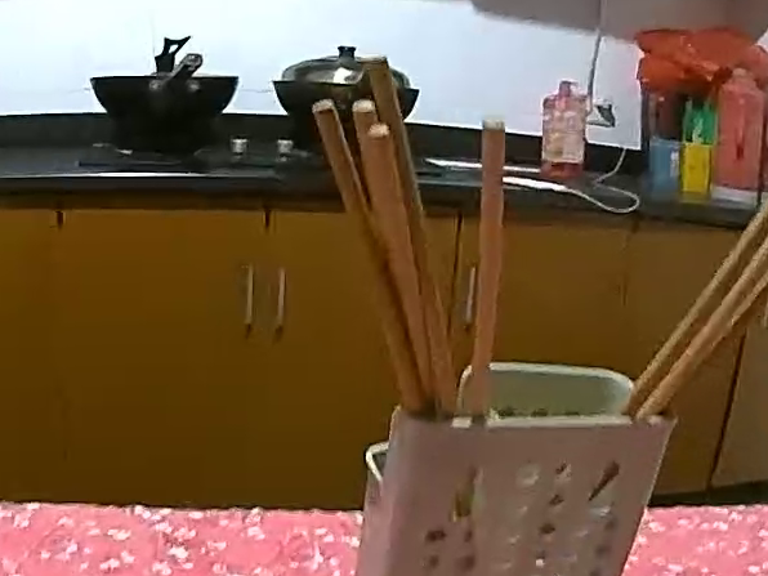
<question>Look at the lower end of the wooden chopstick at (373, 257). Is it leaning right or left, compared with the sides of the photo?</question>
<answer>Right.</answer>
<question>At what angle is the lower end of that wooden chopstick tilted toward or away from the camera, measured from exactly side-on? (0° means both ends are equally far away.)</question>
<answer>24° away.</answer>
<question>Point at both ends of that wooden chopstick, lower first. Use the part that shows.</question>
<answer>(418, 416) and (322, 100)</answer>
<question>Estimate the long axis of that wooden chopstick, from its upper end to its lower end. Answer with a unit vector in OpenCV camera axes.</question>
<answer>(0.25, 0.87, 0.43)</answer>
